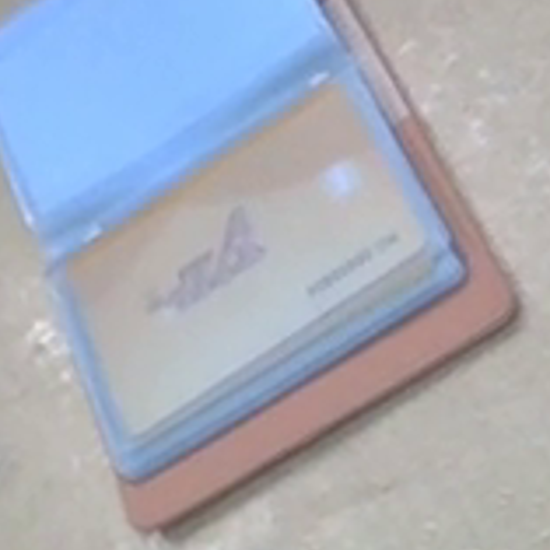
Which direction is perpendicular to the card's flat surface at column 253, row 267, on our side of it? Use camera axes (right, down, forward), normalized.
[-0.42, -0.33, -0.85]
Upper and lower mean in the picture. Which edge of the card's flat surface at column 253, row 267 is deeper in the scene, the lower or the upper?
upper
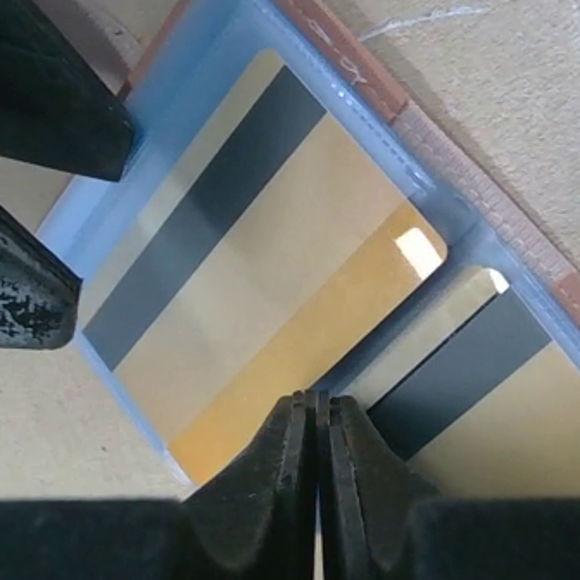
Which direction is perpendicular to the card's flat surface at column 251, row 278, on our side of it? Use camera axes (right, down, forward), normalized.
[-0.55, 0.14, -0.82]
